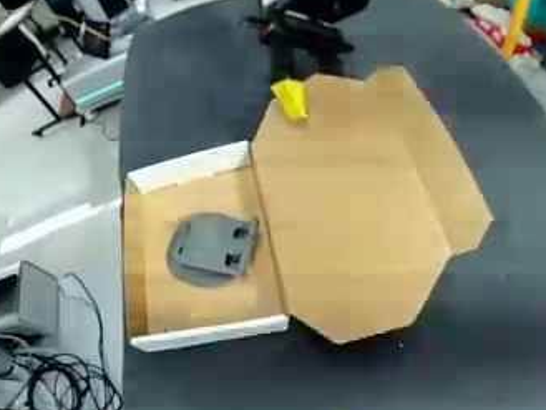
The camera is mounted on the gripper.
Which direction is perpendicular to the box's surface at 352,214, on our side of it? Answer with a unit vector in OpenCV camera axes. (-0.55, -0.37, -0.75)
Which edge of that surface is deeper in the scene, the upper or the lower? upper
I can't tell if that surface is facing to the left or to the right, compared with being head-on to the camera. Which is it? left
